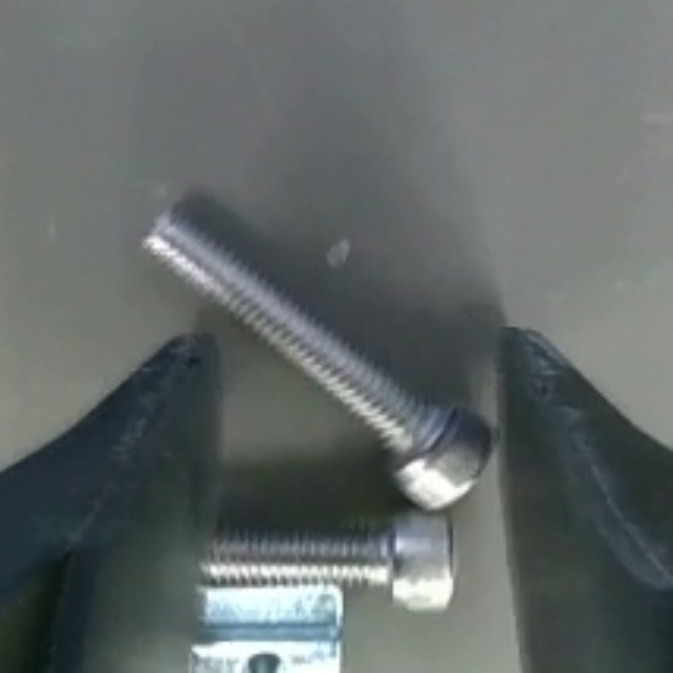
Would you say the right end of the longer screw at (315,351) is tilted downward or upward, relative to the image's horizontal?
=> down
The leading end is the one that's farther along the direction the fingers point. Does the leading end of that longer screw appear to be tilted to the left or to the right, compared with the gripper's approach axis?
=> left
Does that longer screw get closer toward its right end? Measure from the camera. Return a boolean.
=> false
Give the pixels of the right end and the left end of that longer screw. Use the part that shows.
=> (476,481) and (156,222)
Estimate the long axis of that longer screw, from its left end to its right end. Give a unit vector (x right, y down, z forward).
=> [0.76, 0.61, 0.23]
